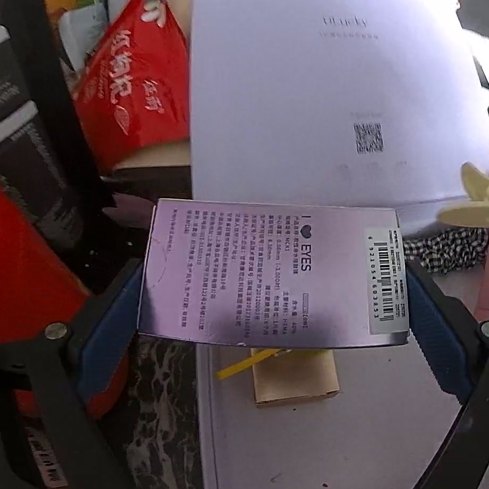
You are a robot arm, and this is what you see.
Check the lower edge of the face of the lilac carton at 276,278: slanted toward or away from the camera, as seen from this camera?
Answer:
toward
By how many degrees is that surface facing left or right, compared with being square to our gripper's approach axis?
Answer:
0°
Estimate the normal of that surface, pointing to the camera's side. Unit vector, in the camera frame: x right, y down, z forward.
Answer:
[-0.06, -0.28, -0.96]
